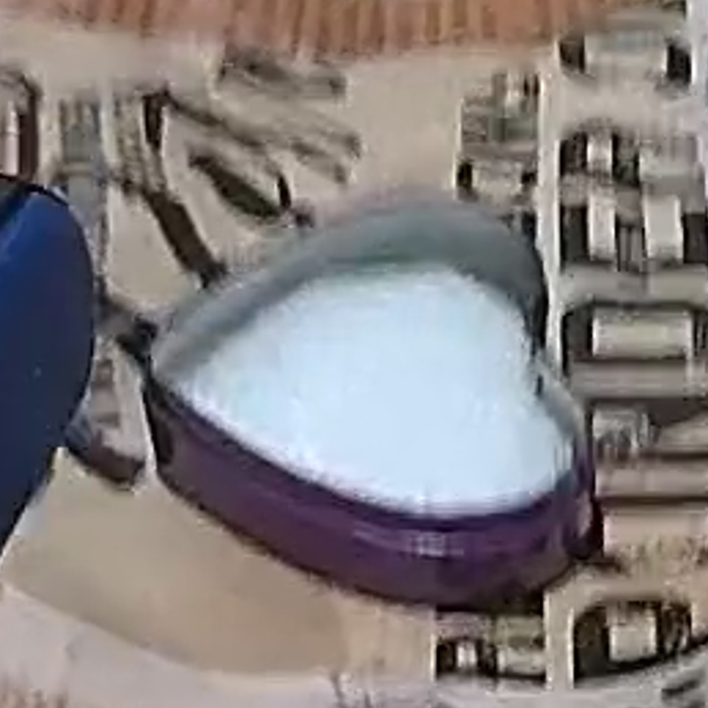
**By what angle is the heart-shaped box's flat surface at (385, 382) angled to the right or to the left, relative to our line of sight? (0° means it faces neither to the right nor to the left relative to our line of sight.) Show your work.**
Normal (right, down, forward): (-0.11, -0.67, -0.74)
Result: 7 degrees to the left

